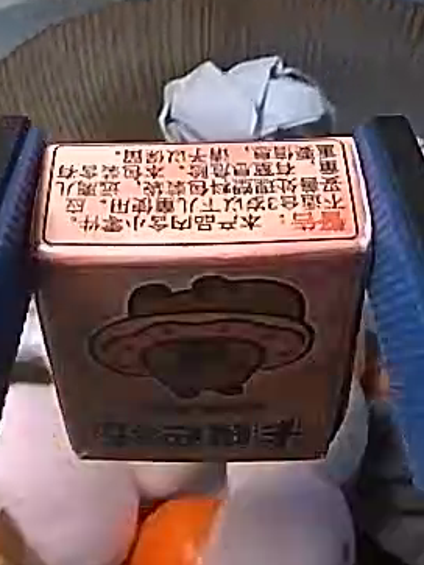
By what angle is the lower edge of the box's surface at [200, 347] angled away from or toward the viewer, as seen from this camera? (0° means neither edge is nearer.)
55 degrees away from the viewer.

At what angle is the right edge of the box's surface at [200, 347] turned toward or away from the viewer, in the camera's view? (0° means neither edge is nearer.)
1 degree away from the viewer.

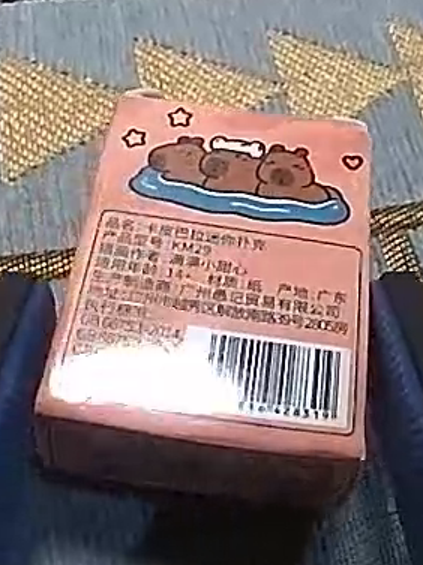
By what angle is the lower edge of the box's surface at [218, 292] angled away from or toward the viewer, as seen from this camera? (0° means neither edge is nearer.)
30 degrees toward the viewer.

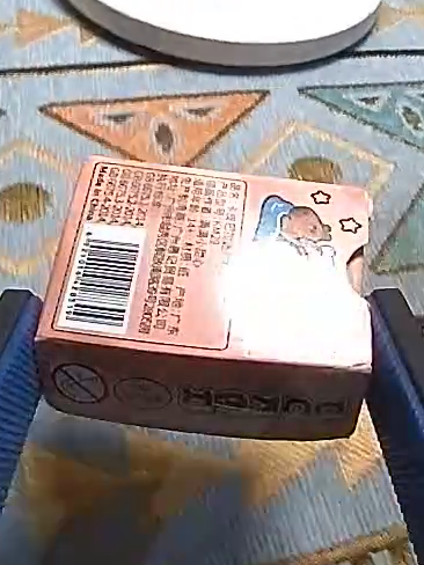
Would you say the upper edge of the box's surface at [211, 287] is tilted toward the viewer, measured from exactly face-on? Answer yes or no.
No.

